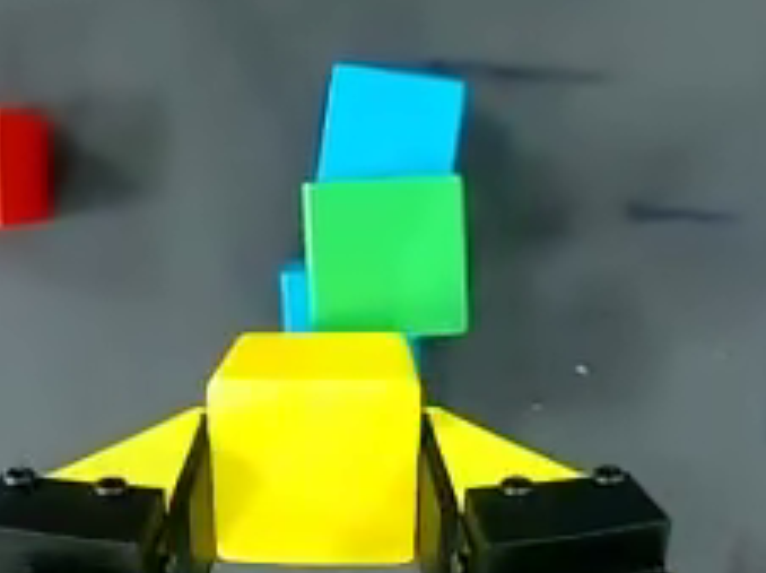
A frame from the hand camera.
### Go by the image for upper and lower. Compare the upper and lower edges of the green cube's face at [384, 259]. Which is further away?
the lower edge

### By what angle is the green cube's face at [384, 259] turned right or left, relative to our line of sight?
2° right

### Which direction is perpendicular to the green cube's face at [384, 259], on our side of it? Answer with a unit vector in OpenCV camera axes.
(0.03, 0.20, -0.98)

